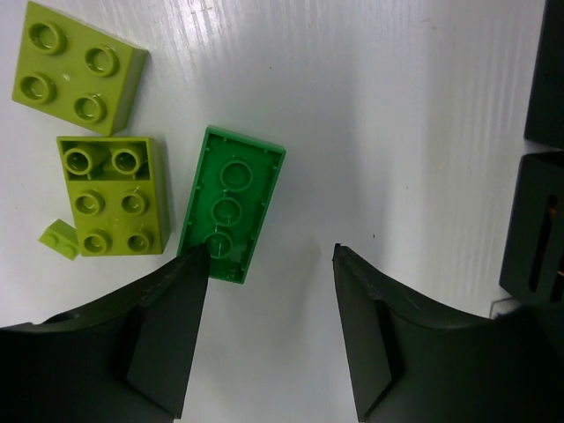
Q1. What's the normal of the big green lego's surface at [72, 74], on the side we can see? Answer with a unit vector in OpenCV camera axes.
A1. [0.11, 0.38, -0.92]

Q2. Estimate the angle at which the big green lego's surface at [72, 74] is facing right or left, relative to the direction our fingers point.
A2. Right by 8 deg

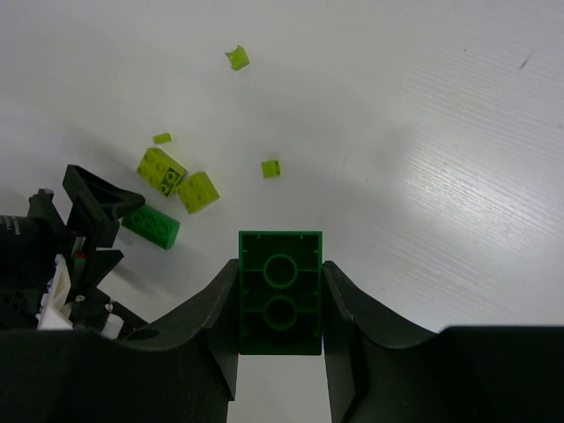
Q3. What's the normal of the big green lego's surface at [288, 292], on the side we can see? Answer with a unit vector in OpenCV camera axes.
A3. [-0.01, -0.14, -0.99]

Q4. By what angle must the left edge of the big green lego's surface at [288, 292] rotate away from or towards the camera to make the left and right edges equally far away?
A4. Turn it away from the camera by 1 deg

